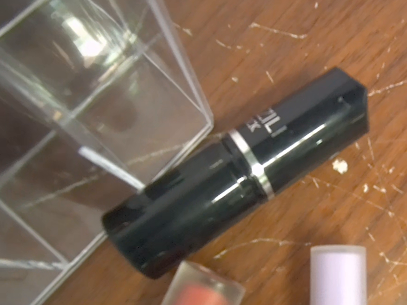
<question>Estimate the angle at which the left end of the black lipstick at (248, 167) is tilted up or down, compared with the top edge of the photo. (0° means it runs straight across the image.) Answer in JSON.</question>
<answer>{"direction": "down", "degrees": 34}</answer>
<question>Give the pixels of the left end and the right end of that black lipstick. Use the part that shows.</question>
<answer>(120, 253) and (366, 89)</answer>
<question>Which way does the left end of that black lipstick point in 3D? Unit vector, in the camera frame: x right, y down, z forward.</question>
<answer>x=-0.84, y=0.55, z=0.01</answer>
